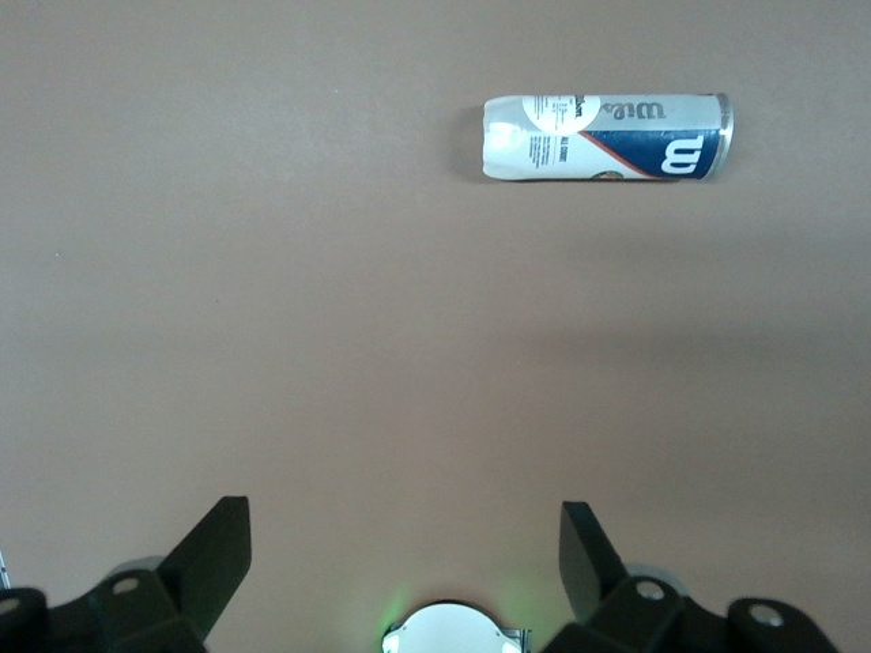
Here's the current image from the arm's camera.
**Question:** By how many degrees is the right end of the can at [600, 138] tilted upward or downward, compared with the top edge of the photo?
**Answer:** up by 1°

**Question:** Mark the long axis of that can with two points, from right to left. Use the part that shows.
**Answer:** [732, 136] and [483, 141]

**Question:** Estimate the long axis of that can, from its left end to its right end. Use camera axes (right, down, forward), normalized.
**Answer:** (0.99, 0.01, -0.10)

